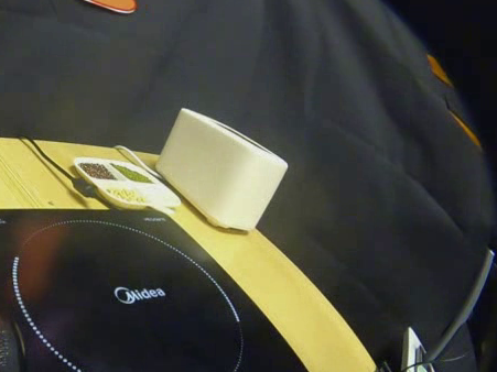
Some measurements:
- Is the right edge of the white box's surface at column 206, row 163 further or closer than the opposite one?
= closer
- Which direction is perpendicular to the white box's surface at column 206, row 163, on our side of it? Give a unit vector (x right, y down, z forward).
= x=-0.50, y=-0.17, z=-0.85
